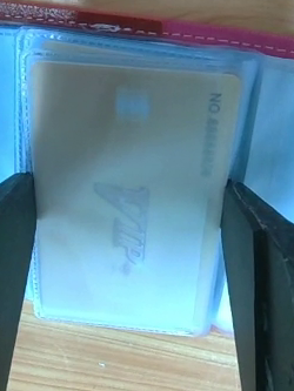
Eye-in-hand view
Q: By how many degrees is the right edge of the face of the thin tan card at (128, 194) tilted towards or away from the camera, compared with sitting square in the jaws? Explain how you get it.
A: Normal (right, down, forward): x=-0.10, y=0.54, z=-0.83
Line between the fingertips: x=1.00, y=-0.01, z=-0.02
Result: Towards the camera by 5 degrees
